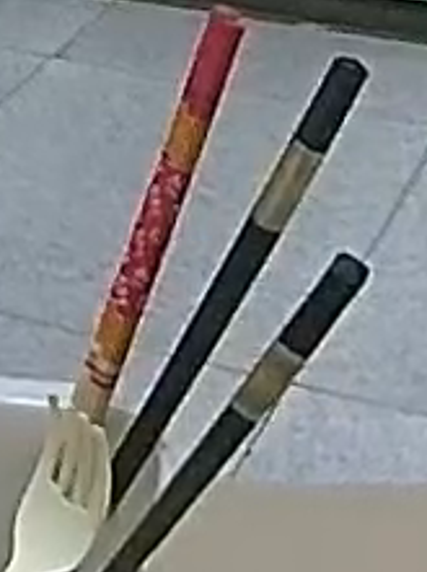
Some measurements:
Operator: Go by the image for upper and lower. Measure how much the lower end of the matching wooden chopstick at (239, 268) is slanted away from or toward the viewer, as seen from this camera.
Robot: away from the viewer by 19°
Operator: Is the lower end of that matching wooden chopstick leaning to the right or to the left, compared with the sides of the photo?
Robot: to the left
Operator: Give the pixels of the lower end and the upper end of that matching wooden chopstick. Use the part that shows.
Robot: (117, 477) and (356, 57)
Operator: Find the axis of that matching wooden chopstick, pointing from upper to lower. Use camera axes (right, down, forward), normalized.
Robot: x=-0.46, y=0.82, z=0.34
